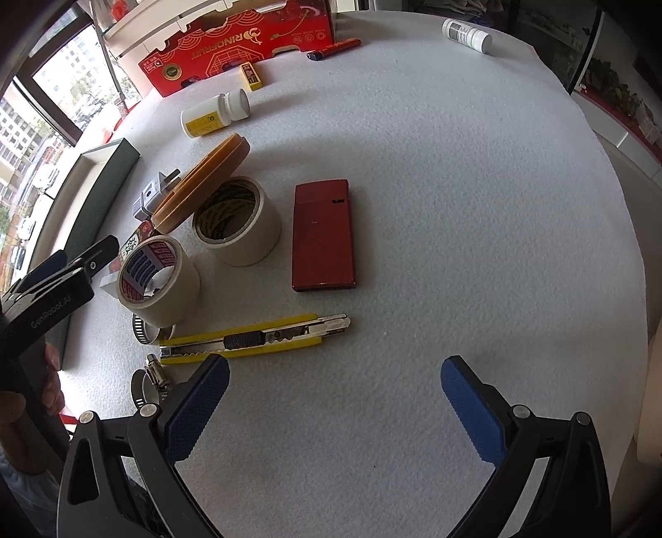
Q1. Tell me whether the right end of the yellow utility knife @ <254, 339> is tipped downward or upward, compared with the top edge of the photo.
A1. Upward

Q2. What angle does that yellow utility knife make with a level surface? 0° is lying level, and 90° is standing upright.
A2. 0°

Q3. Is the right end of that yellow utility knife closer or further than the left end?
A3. Closer

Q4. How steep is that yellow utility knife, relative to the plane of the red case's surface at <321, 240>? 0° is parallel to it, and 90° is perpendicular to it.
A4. 1°

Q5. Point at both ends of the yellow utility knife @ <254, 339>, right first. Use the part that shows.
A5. <350, 322> and <158, 351>

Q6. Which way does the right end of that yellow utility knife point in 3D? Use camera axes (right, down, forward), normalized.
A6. x=0.98, y=-0.21, z=-0.07

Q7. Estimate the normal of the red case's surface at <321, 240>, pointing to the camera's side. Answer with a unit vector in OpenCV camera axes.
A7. x=-0.15, y=-0.31, z=-0.94

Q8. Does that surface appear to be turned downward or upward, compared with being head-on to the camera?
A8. Upward

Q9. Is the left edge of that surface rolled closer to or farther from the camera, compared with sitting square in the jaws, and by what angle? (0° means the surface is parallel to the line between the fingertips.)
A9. 8° farther from the camera

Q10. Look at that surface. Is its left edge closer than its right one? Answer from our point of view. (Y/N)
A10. N

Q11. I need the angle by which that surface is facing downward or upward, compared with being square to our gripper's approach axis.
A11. 30° upward

